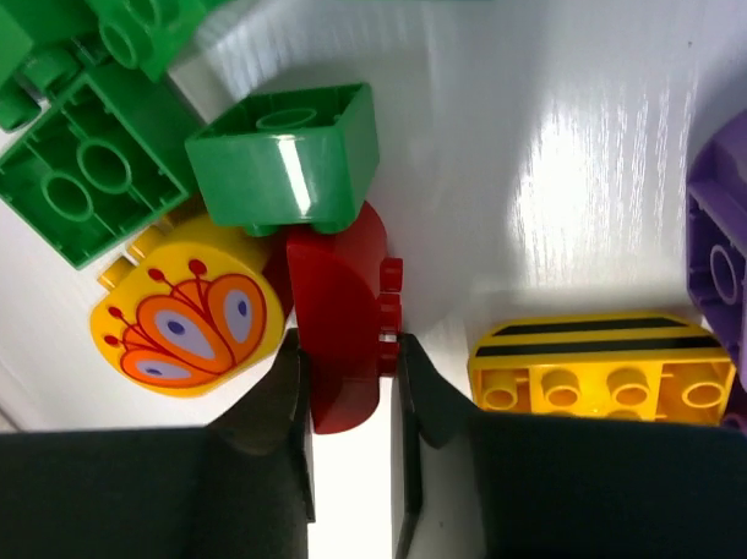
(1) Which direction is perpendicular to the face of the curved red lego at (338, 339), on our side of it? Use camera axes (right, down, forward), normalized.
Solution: x=-0.03, y=0.53, z=-0.85
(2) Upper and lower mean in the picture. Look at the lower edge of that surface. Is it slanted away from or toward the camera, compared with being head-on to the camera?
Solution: away
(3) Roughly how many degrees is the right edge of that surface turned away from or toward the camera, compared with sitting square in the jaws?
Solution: 3° toward
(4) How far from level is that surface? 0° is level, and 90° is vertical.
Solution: 9°
